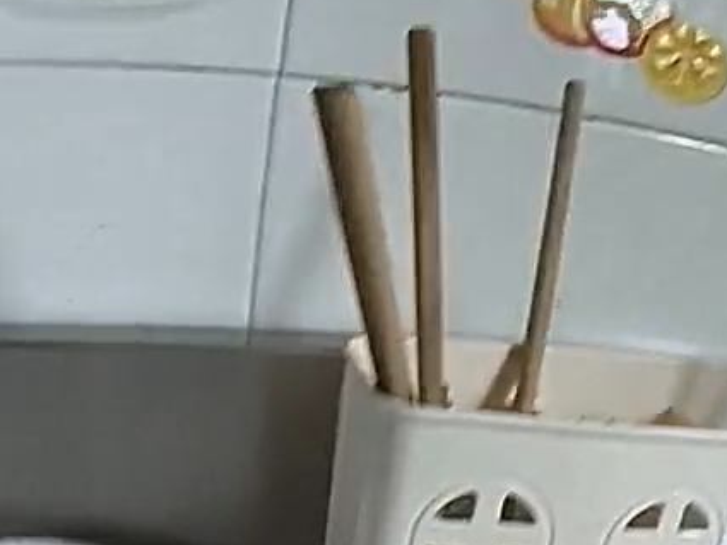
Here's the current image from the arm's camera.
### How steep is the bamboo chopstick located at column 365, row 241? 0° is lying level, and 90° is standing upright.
65 degrees

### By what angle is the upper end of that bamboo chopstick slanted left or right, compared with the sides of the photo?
11 degrees left

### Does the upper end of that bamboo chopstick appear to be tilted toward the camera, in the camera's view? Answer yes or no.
yes

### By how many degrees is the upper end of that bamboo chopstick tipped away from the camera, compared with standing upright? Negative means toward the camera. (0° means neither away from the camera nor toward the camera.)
-19

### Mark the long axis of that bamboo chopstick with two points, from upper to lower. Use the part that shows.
column 332, row 81 and column 397, row 401

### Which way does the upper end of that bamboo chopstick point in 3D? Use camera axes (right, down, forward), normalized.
[-0.17, -0.83, -0.52]

